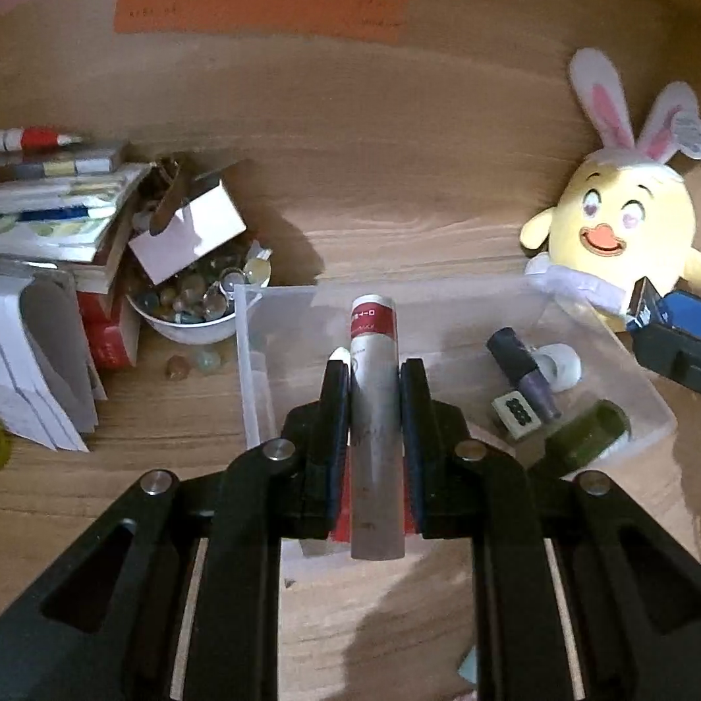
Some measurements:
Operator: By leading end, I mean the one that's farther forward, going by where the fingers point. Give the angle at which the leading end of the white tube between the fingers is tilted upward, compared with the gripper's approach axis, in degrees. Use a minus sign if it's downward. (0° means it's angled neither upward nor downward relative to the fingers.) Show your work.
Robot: Ends: upper (372, 294); lower (379, 560)
Axis, lower to upper (right, down, forward): x=0.01, y=-0.92, z=0.40
Fingers: x=0.05, y=-0.45, z=0.89
Result: 40
